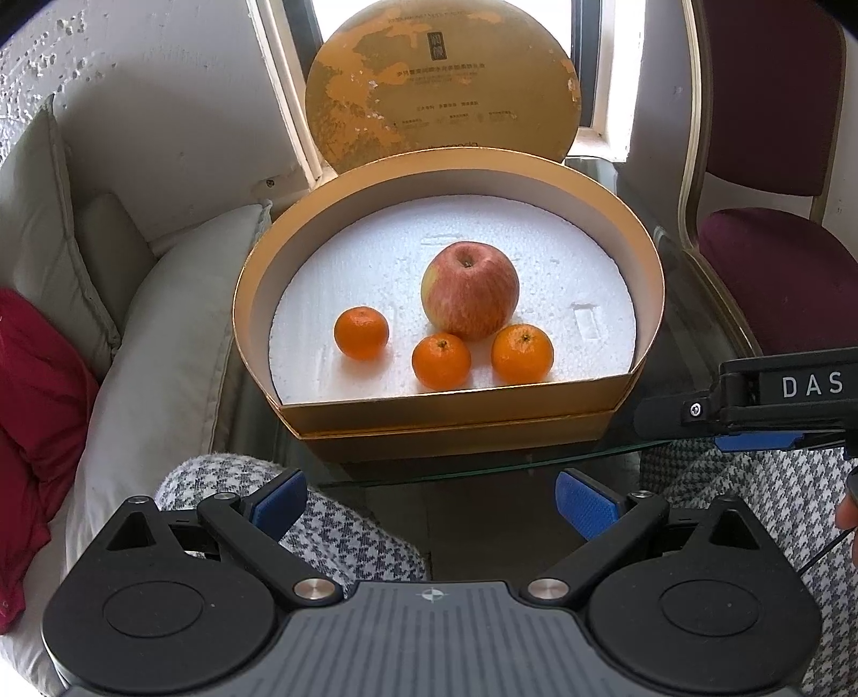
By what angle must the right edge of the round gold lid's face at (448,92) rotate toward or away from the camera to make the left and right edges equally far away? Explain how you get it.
Normal (right, down, forward): x=0.00, y=0.26, z=-0.96
Result: turn it 3 degrees toward the camera
